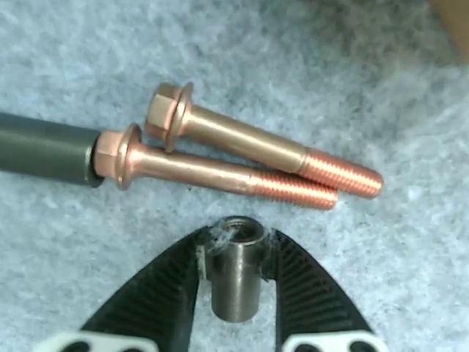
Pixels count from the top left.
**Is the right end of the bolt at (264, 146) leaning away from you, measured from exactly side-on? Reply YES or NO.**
YES

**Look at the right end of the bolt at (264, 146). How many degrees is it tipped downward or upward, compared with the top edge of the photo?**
20° down

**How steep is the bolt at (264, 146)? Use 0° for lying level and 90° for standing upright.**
5°

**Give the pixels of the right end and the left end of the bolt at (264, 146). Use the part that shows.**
(381, 188) and (149, 105)

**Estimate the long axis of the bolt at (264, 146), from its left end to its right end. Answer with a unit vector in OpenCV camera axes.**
(0.93, 0.31, 0.20)

